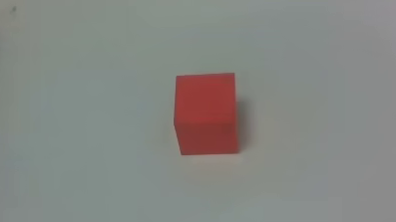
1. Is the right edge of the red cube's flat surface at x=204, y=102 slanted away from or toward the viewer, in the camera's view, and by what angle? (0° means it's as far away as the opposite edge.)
5 degrees toward
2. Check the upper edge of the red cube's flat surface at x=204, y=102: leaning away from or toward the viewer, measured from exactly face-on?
Away
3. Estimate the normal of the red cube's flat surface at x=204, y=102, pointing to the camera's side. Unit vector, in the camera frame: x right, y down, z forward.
[-0.08, -0.60, -0.79]
